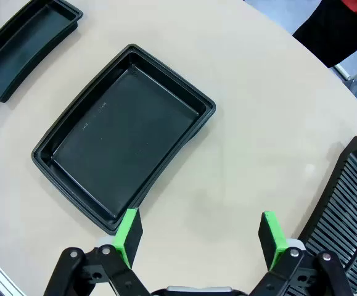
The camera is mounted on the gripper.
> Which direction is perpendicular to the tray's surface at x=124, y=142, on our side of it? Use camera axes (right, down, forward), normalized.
x=0.07, y=-0.17, z=-0.98
